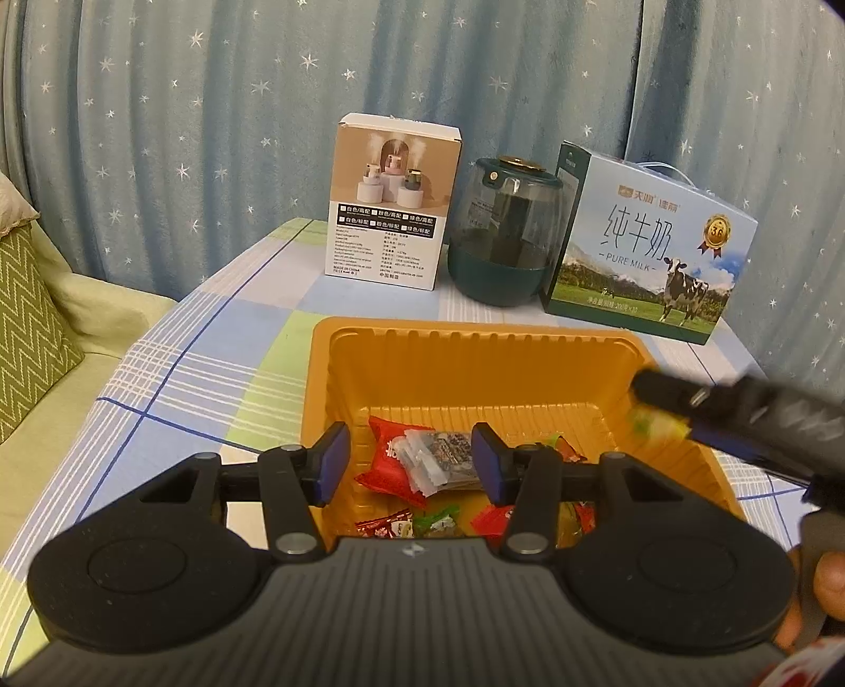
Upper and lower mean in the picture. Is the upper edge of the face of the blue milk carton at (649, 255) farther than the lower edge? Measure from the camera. no
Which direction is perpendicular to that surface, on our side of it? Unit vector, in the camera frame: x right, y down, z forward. (-0.08, 0.55, -0.83)
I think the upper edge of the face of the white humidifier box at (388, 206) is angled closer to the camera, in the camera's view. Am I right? yes
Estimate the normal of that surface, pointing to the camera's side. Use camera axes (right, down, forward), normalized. (-0.03, 0.57, -0.82)
